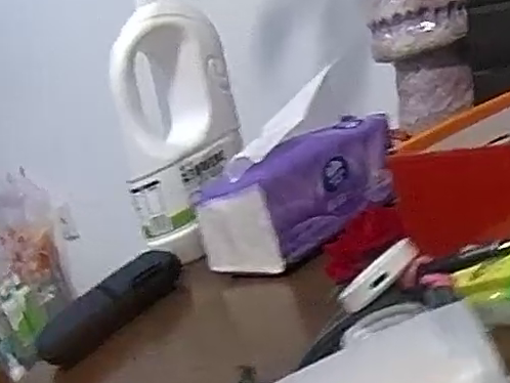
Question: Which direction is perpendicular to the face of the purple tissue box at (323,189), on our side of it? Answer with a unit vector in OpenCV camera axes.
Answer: [0.55, -0.09, -0.83]

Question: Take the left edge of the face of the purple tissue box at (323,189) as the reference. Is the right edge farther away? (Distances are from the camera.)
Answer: yes

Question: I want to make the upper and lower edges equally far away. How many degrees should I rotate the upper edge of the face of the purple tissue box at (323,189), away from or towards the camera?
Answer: turn it 6° towards the camera

